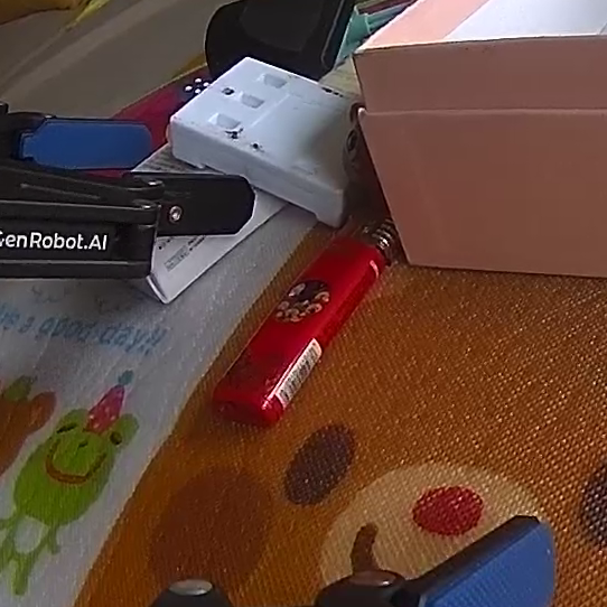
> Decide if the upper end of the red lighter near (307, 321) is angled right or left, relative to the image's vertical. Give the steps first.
Ends: upper (389, 222); lower (230, 423)
Result: Right.
